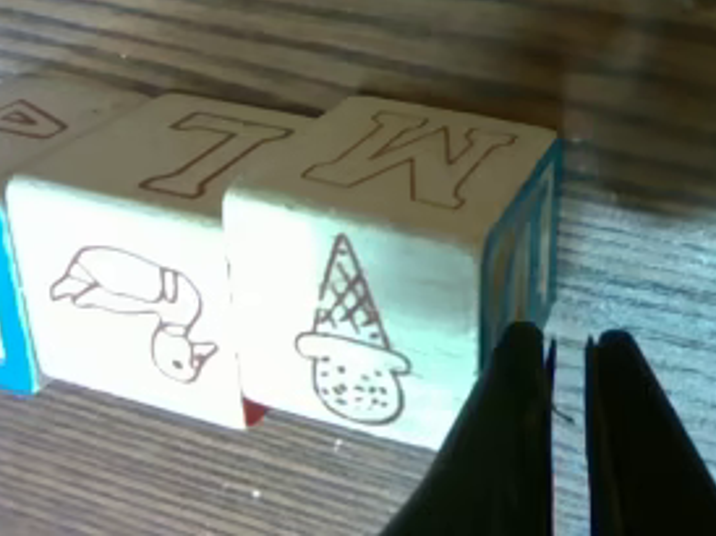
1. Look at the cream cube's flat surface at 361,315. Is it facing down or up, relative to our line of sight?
down
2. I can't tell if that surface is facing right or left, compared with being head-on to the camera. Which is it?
left
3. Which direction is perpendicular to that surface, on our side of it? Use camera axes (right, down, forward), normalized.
[-0.47, 0.45, -0.76]
